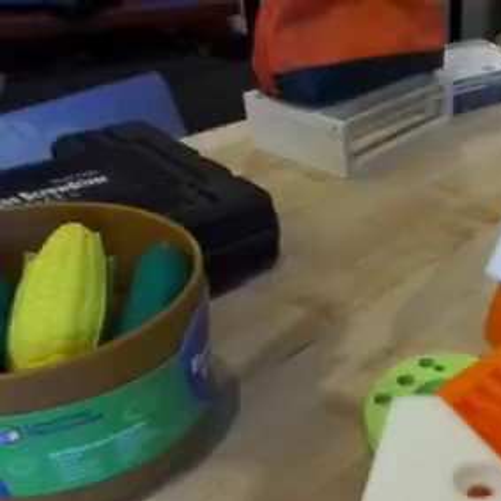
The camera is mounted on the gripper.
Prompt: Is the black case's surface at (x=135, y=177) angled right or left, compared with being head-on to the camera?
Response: left

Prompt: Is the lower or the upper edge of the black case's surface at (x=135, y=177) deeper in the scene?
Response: the upper edge

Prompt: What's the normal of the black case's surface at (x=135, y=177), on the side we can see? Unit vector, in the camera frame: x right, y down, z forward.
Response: (-0.13, -0.85, -0.52)

